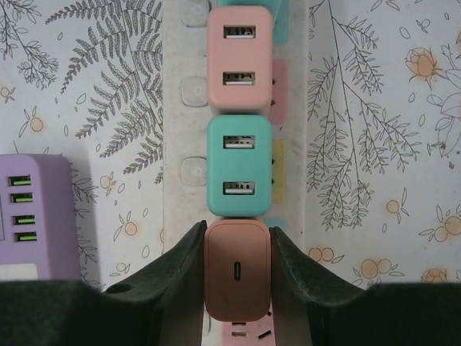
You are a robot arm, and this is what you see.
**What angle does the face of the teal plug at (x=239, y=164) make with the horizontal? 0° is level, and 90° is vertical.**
3 deg

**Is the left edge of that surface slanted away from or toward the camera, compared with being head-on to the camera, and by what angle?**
0 deg

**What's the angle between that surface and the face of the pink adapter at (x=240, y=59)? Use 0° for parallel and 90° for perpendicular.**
2 deg

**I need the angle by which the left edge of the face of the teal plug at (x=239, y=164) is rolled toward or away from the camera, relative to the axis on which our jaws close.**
Toward by 1 deg

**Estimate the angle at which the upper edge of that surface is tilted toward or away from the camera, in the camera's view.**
Away by 4 deg

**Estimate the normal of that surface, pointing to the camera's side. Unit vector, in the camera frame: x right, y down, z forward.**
[-0.02, -0.04, -1.00]

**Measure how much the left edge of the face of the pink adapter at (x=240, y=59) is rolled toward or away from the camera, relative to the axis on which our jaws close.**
Toward by 1 deg

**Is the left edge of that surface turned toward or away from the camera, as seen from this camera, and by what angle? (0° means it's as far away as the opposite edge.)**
0 deg

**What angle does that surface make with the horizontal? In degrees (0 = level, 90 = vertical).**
2 deg

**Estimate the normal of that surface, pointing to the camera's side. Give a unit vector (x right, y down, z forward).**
[-0.03, -0.01, -1.00]

